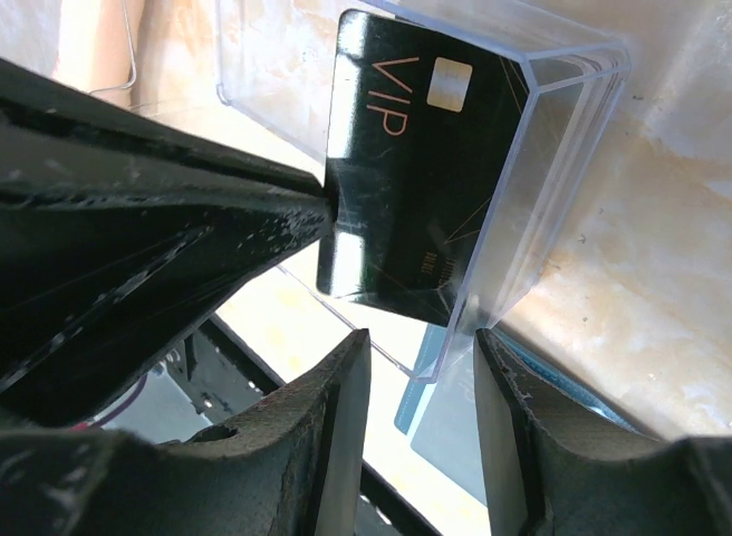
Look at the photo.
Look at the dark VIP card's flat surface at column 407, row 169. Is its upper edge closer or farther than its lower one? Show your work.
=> Normal (right, down, forward): [-0.20, 0.54, -0.82]
Result: Closer
